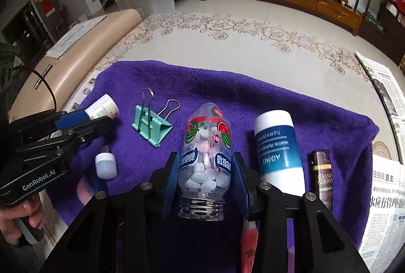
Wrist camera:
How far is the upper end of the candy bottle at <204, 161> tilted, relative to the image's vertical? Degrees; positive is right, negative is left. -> 5
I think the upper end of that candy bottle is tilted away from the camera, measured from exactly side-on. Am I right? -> Yes.
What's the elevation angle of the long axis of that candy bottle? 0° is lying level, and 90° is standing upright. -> 5°.
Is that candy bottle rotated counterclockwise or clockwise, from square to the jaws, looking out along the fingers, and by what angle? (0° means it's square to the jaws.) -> Clockwise by 6°.
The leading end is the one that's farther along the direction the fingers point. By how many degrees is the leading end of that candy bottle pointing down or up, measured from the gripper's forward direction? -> Up by 49°.
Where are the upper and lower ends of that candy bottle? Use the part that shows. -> <209, 102> and <199, 219>
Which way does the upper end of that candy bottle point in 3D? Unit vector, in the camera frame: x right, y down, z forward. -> x=0.09, y=-0.94, z=0.32
